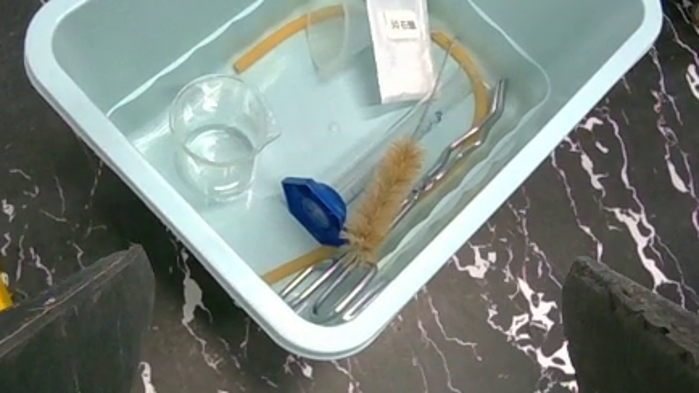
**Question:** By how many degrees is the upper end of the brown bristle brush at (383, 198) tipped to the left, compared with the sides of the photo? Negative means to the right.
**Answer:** -27

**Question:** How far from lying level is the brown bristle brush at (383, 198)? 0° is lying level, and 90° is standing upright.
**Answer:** 9°

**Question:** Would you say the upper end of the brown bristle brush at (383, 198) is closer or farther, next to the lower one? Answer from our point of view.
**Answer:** farther

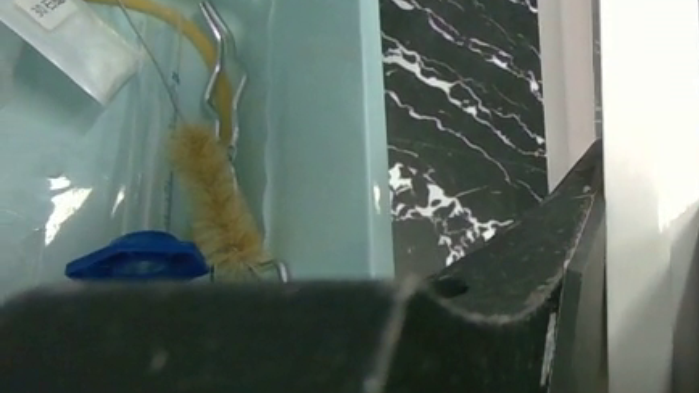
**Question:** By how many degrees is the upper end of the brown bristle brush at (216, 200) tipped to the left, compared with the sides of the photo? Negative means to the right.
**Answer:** 20

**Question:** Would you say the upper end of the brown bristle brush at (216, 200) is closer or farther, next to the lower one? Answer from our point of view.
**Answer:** farther

